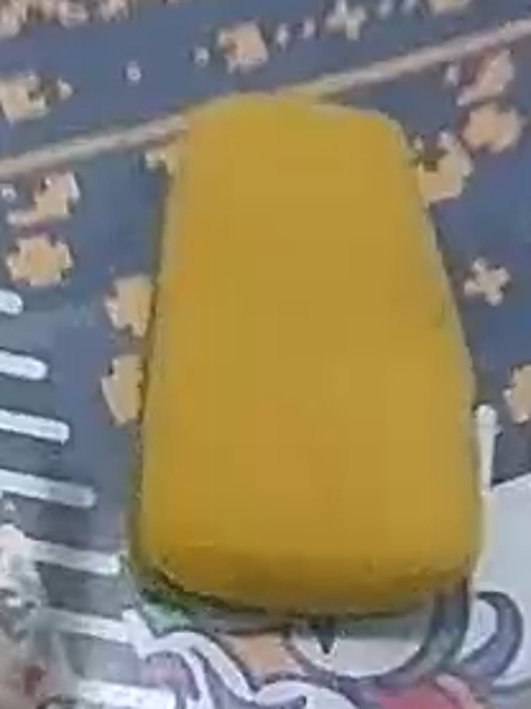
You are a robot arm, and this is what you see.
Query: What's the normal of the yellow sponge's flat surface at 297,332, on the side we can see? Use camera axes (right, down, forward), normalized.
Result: (0.07, -0.38, -0.92)
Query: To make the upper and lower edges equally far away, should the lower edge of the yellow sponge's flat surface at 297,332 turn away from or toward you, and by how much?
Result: turn it away from me by 23°
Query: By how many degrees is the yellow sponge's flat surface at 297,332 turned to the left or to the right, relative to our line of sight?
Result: to the right by 5°
